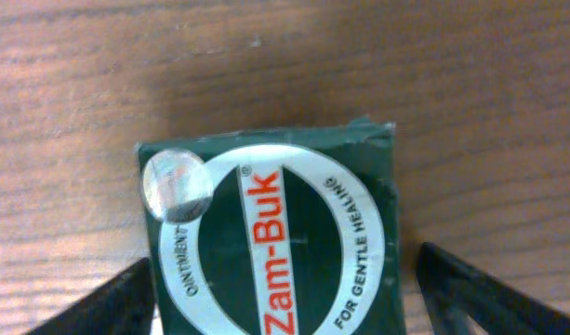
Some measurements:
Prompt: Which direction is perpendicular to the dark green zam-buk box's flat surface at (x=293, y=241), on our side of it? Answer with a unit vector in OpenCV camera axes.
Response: x=0.01, y=0.13, z=-0.99

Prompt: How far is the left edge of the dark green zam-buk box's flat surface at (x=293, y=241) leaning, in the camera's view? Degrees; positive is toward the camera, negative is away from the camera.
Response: 2

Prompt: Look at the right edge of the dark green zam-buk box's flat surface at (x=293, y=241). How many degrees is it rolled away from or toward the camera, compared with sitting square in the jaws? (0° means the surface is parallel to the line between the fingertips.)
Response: 0 degrees

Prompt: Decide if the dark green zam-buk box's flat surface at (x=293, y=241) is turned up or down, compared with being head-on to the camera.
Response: Down

